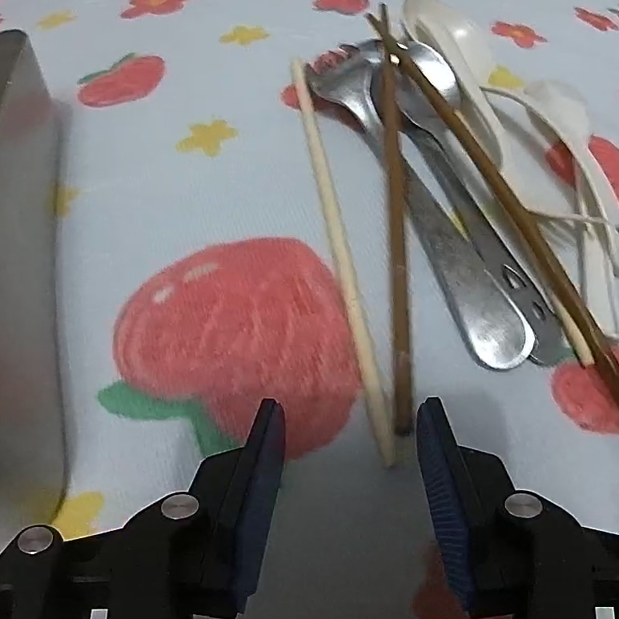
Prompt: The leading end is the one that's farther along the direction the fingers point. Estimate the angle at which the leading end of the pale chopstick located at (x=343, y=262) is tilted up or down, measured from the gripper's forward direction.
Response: 42° up

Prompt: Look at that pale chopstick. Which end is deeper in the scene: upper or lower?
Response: upper

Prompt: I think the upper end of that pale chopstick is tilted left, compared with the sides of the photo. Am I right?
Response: yes

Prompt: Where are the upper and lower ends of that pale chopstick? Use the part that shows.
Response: (x=294, y=59) and (x=391, y=465)

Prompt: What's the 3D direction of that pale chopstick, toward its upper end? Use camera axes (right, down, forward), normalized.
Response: [-0.15, -0.85, 0.51]

